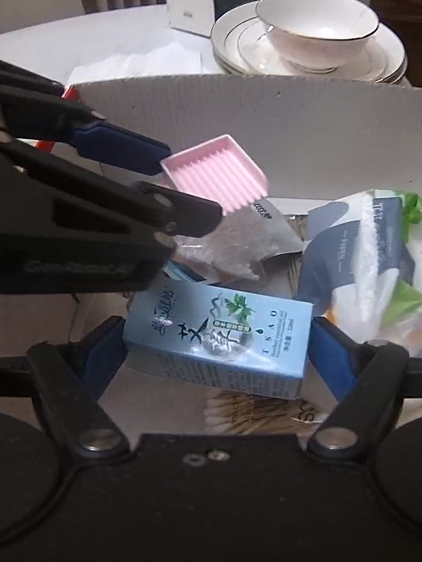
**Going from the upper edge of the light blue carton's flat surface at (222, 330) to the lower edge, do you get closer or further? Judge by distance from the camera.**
Closer

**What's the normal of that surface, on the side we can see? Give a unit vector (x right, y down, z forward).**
x=-0.08, y=-0.50, z=-0.86

